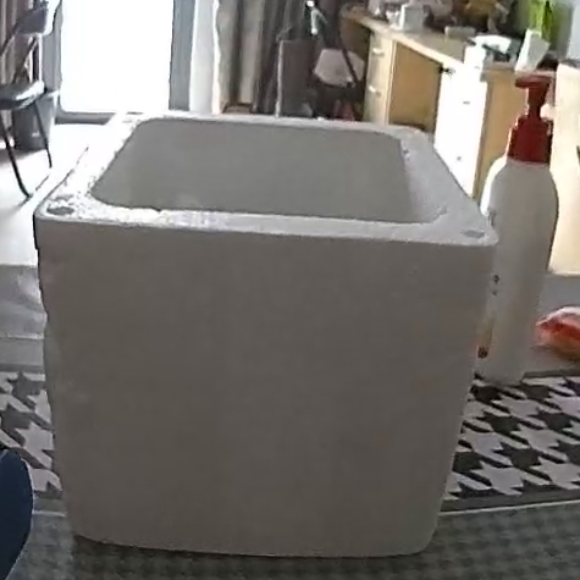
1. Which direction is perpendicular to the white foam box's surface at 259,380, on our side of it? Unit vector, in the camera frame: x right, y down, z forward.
[0.03, 0.45, -0.89]
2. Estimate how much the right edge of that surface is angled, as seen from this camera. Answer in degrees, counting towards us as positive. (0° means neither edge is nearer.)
0
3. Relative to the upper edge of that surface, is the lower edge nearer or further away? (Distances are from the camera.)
Further away.
